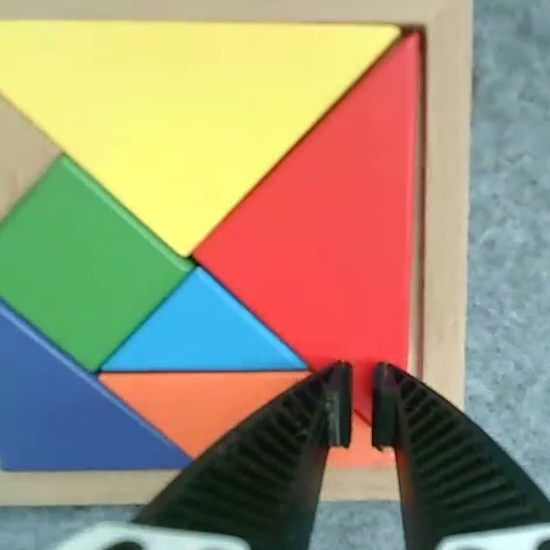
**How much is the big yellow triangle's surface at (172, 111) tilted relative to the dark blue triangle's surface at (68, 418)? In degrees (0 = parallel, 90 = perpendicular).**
6 degrees.

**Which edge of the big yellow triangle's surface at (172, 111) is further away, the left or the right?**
The left edge.

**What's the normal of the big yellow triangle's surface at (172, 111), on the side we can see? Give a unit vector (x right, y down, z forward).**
[-0.17, 0.16, -0.97]

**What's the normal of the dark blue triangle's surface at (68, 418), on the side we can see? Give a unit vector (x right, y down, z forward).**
[-0.19, 0.25, -0.95]

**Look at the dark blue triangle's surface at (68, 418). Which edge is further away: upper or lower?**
The lower edge.

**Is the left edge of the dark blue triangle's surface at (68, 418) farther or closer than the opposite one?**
Farther.

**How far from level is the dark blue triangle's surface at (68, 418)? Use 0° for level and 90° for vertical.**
3 degrees.

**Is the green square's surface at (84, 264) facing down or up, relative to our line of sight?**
Down.

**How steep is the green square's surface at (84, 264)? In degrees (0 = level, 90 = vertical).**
1 degree.

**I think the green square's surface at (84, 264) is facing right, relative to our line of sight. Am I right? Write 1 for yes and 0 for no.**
0

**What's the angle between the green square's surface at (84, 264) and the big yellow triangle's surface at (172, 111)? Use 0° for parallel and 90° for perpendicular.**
2 degrees.

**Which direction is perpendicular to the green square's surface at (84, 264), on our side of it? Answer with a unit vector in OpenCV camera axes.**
[-0.16, 0.19, -0.97]

